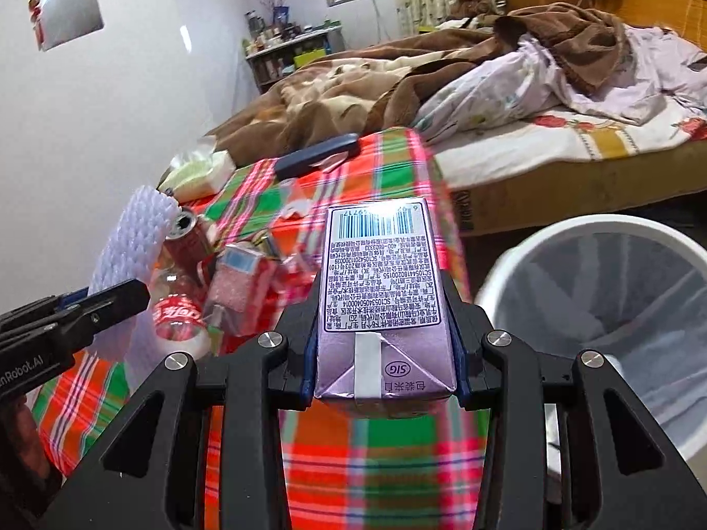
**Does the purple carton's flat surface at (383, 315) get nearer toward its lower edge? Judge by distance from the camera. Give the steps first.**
Normal (right, down, forward): x=-0.15, y=-0.49, z=-0.86
Result: Yep

